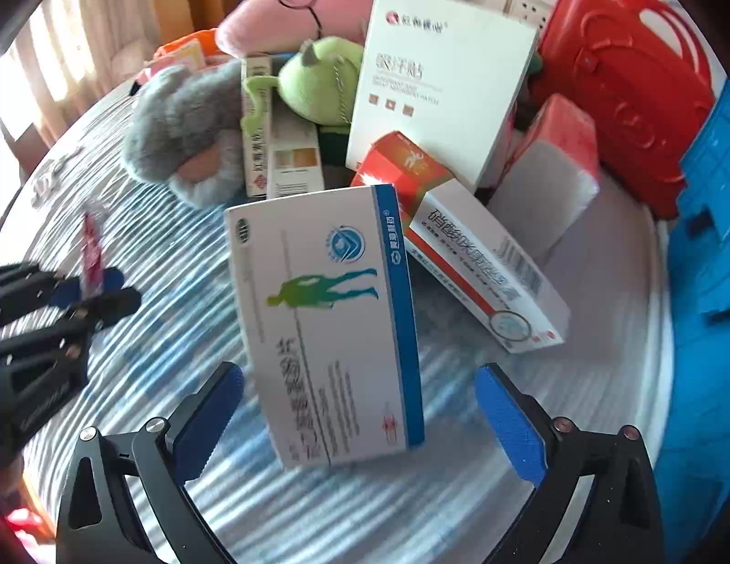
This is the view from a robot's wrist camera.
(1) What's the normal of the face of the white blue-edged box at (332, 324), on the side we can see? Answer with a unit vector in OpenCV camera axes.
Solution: (0.12, 0.05, -0.99)
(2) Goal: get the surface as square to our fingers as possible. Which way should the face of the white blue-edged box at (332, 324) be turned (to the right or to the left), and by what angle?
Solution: Turn it 6 degrees left
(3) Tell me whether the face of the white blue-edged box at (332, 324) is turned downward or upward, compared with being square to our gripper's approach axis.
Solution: Up
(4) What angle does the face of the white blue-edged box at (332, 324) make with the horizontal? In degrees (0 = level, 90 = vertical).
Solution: 29 degrees
